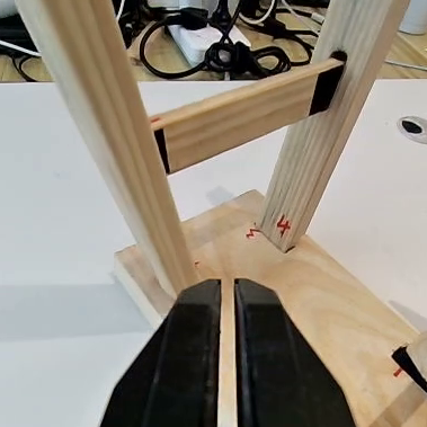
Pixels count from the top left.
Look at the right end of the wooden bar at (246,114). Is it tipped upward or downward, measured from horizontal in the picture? Up
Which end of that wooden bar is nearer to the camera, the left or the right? Left
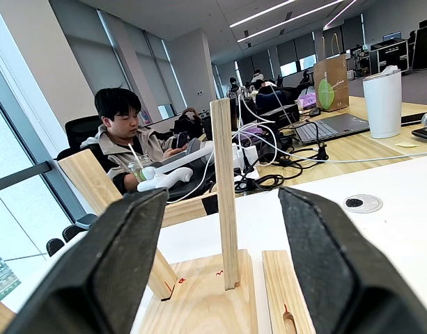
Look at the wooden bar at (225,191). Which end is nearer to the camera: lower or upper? Upper
